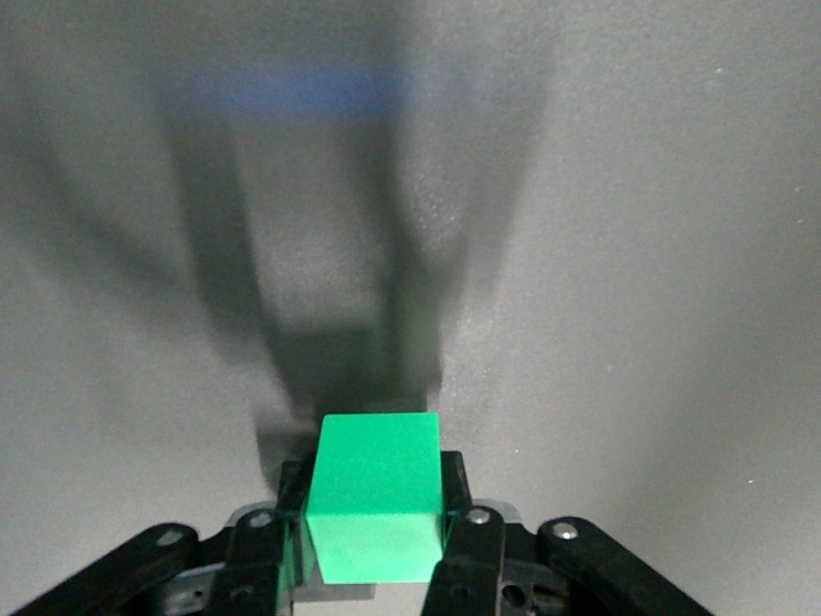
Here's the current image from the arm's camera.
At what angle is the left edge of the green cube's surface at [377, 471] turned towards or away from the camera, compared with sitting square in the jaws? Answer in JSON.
{"direction": "towards", "degrees": 1}

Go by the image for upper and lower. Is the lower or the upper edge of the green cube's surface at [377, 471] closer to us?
The lower edge

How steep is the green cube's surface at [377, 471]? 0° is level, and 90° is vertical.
89 degrees

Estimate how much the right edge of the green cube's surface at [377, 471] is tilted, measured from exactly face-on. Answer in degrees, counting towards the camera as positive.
3

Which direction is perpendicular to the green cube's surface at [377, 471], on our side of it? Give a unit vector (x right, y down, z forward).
x=0.00, y=-0.82, z=-0.57

